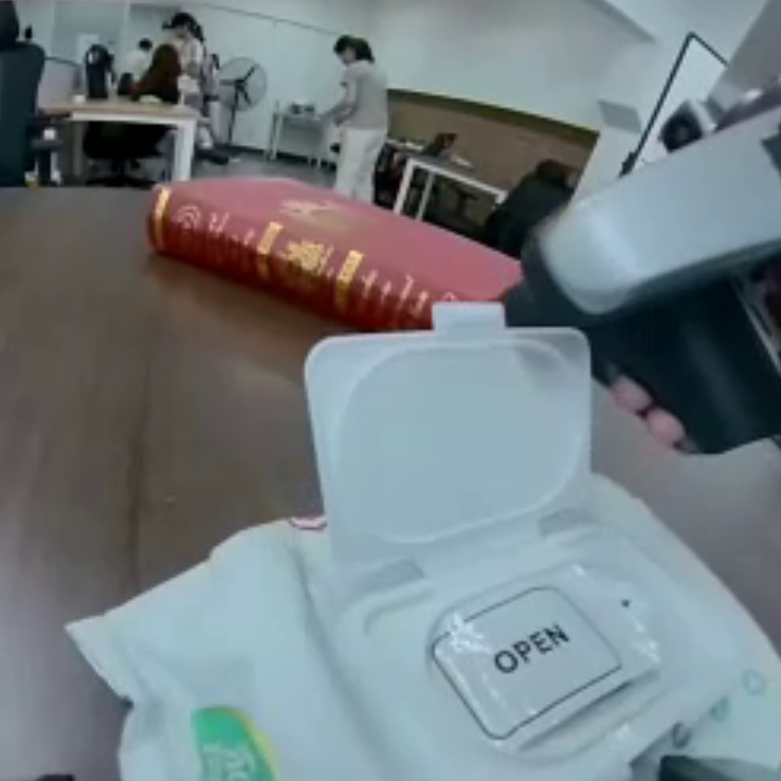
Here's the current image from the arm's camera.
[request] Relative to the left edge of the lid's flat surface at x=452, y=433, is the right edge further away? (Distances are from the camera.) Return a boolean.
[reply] True
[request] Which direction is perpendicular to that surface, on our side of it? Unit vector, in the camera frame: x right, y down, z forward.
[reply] (0.45, -0.10, -0.89)
